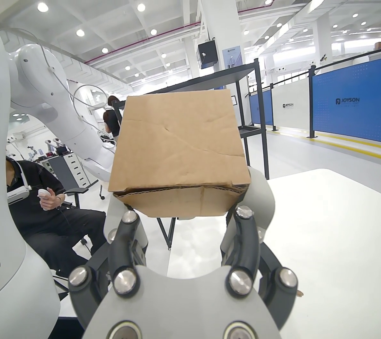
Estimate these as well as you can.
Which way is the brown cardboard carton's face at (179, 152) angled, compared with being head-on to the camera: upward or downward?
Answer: upward
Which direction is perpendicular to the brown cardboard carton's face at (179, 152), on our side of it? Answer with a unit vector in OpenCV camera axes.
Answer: (-0.02, -0.36, -0.93)
